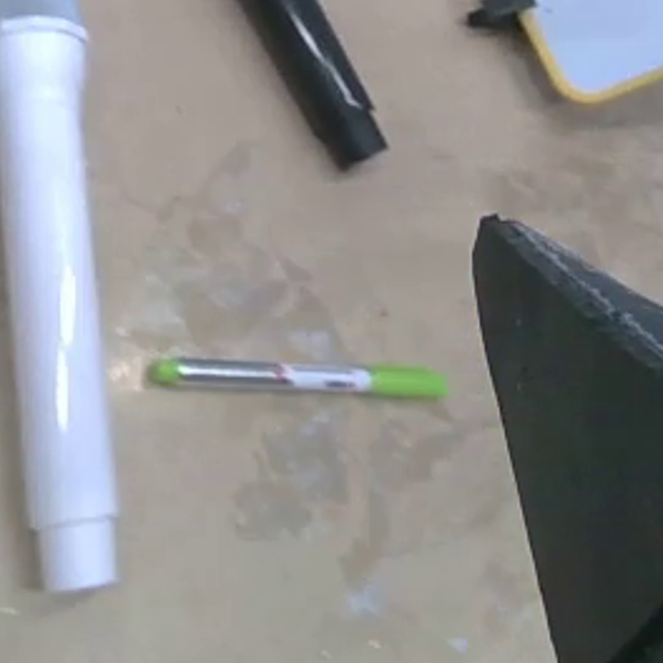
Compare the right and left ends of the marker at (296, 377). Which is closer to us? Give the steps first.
Ends: right (445, 383); left (149, 370)
Axis, left to right (right, down, forward): [0.84, 0.05, 0.53]
Result: left
